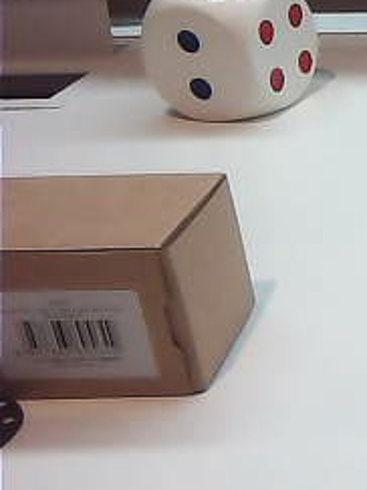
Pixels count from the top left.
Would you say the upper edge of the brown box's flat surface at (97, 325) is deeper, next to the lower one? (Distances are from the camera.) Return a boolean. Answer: false
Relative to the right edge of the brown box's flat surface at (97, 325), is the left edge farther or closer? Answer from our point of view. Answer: farther
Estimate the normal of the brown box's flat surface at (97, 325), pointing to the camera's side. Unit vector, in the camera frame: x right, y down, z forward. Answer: (-0.38, 0.47, -0.80)
